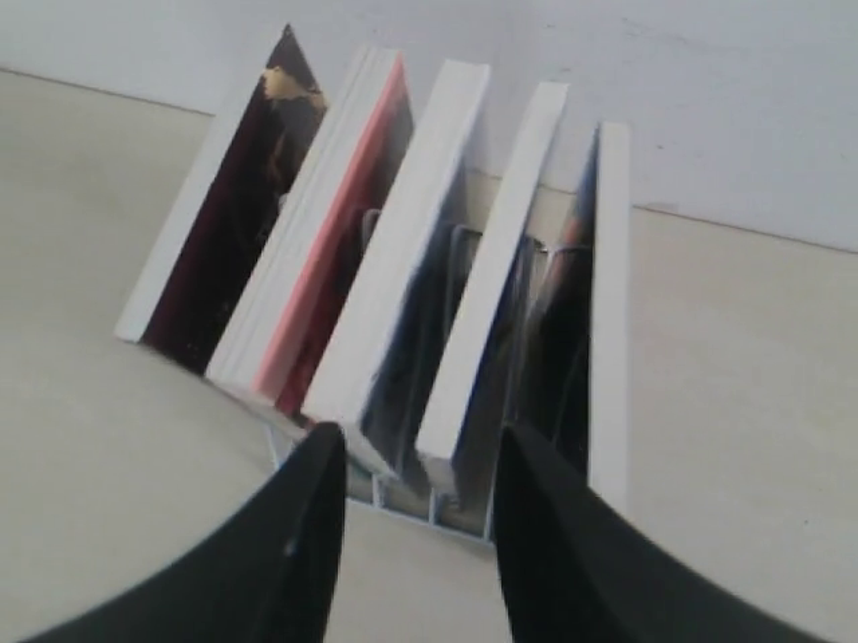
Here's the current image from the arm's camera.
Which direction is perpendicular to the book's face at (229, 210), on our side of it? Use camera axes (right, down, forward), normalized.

(0.94, 0.16, -0.29)

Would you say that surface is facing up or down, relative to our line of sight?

Down.

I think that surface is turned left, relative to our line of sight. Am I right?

No.

